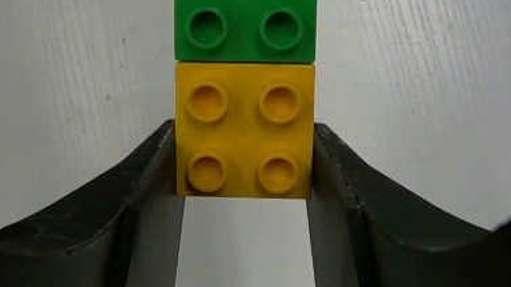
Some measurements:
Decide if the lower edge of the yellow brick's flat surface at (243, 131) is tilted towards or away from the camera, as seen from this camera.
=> Away
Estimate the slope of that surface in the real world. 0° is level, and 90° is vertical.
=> 18 degrees
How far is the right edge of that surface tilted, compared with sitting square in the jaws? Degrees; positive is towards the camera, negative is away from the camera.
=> -1
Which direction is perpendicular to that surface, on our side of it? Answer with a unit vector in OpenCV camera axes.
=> [0.01, 0.28, -0.96]
